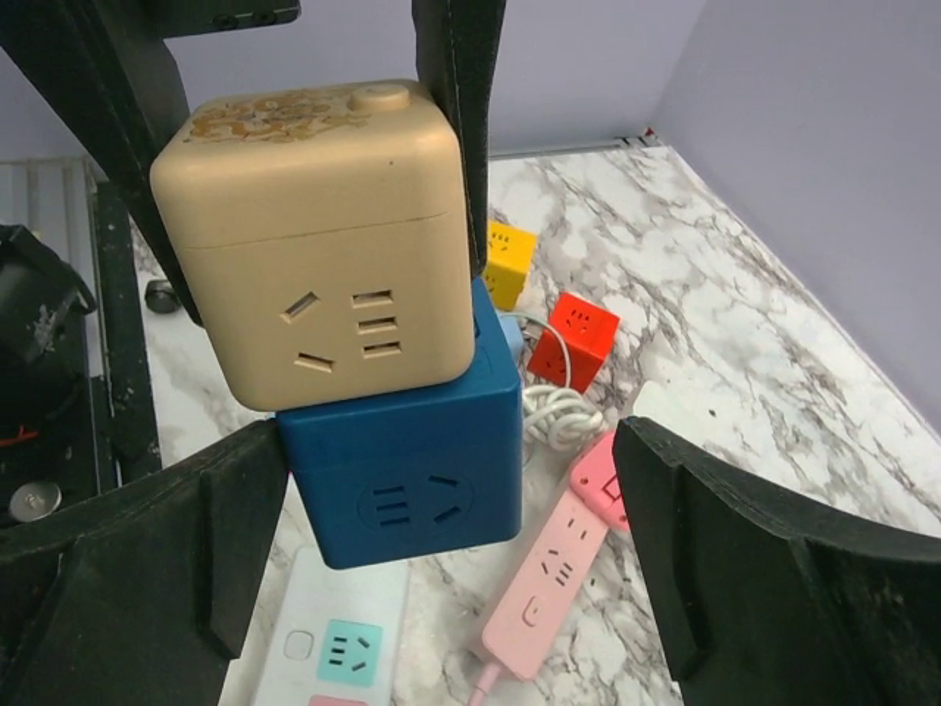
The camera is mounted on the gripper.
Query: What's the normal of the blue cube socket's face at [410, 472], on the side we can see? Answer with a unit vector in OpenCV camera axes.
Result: [0.21, 0.53, -0.82]
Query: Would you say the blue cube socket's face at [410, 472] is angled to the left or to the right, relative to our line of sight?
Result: To the right
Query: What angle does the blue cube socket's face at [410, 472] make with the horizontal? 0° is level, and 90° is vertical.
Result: 69°
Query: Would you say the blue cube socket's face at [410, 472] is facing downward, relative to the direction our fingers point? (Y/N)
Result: N
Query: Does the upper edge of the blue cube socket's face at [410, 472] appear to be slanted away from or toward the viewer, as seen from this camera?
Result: Toward the viewer
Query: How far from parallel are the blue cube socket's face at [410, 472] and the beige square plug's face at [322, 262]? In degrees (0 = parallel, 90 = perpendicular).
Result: 3°
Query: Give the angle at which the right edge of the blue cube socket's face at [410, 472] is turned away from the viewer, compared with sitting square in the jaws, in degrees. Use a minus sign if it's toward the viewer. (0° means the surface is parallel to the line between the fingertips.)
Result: 12
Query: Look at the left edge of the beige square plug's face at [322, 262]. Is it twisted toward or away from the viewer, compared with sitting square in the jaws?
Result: Toward the viewer
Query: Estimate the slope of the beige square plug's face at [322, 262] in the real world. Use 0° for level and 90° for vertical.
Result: 66°
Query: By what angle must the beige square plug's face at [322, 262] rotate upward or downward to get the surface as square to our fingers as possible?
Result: Turn it 19° downward
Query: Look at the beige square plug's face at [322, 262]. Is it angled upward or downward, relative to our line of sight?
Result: Downward
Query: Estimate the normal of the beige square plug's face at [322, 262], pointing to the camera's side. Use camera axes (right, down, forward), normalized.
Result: [0.19, 0.49, -0.85]
